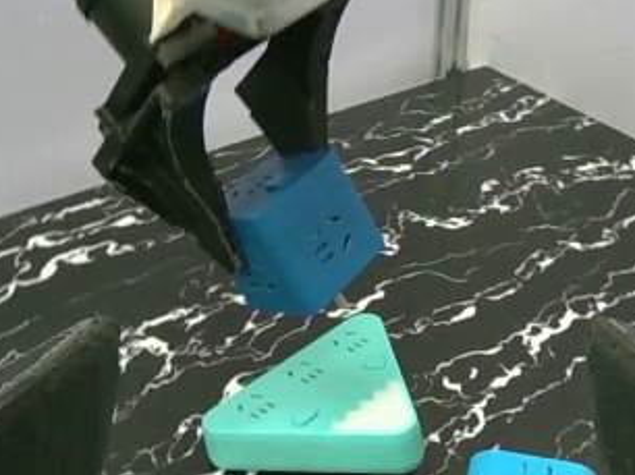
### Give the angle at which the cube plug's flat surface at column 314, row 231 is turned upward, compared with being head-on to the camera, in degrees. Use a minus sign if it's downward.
1

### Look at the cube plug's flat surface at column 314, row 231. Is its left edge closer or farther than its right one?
closer

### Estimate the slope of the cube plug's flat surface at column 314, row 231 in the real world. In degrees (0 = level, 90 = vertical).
62°

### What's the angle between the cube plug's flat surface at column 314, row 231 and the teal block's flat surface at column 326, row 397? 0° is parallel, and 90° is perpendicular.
72°

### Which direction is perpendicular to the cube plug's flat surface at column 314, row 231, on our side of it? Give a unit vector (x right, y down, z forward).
x=0.57, y=-0.01, z=-0.82

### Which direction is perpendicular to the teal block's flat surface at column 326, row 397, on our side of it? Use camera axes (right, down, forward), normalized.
x=-0.15, y=-0.87, z=-0.46

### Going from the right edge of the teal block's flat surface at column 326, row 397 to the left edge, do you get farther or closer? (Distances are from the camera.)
farther

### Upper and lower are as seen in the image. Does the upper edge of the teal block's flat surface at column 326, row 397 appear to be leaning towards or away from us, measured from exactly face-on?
away

